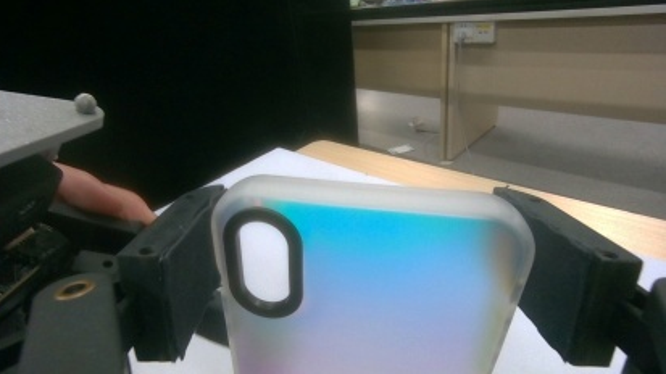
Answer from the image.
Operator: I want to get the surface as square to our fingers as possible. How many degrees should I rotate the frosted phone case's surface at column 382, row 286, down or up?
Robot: turn it up by 3 degrees
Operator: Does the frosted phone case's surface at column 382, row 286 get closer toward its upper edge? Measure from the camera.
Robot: yep
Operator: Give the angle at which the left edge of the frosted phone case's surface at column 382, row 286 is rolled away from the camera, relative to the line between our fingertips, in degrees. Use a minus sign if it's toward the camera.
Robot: 5
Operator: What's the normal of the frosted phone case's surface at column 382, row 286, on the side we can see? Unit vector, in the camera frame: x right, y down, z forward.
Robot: [-0.06, 0.37, -0.93]
